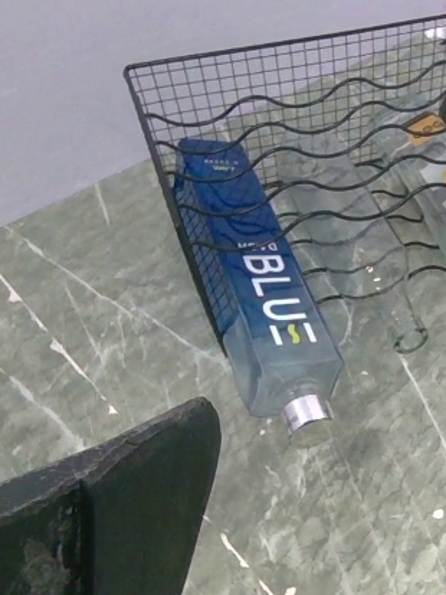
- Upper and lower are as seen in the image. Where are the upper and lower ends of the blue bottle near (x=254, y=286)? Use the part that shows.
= (x=195, y=136) and (x=310, y=426)
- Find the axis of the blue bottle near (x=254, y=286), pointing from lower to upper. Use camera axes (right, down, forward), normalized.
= x=-0.23, y=-0.69, z=0.69
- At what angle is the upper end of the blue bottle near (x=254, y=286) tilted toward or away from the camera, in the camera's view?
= Away by 47 degrees.
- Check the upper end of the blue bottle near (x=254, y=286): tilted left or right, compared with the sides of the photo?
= Left.
